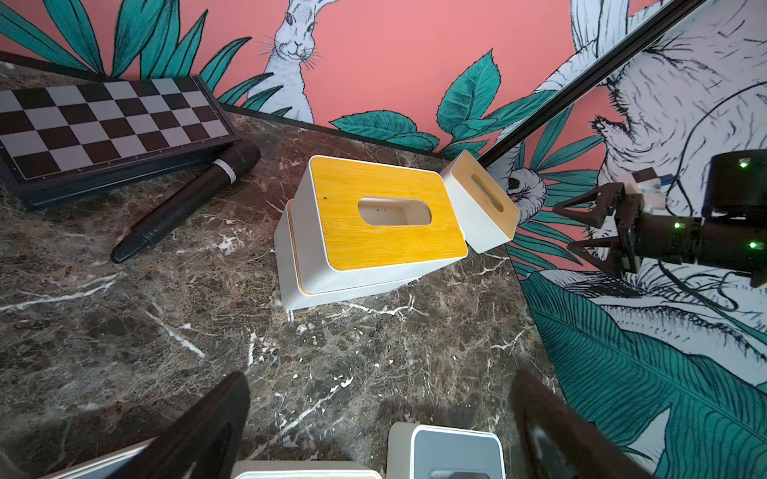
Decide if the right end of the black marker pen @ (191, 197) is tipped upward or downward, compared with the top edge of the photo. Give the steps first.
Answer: Ends: right (257, 146); left (110, 259)
Result: Up.
